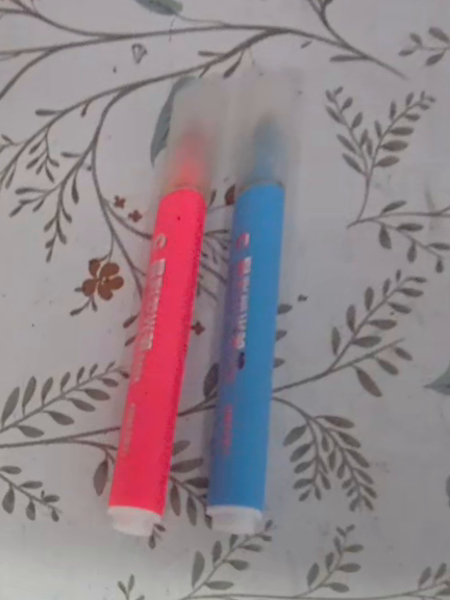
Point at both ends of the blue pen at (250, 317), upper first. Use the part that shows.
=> (272, 74) and (230, 533)
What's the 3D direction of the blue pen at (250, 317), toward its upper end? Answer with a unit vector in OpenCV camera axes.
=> (0.06, -0.89, 0.46)
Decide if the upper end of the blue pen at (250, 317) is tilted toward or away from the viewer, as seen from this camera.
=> Away
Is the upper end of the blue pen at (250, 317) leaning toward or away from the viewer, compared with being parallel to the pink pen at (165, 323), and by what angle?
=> 0°
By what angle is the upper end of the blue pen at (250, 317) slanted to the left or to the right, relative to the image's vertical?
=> 5° right
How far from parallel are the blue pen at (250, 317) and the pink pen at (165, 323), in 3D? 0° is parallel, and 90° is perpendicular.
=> 2°
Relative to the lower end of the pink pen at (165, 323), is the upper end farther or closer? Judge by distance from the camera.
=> Farther
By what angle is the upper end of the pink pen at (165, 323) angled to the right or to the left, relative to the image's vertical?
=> 8° right
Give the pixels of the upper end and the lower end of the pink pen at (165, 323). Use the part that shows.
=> (201, 82) and (133, 535)
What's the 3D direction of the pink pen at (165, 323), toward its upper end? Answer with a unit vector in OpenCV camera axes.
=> (0.09, -0.88, 0.46)
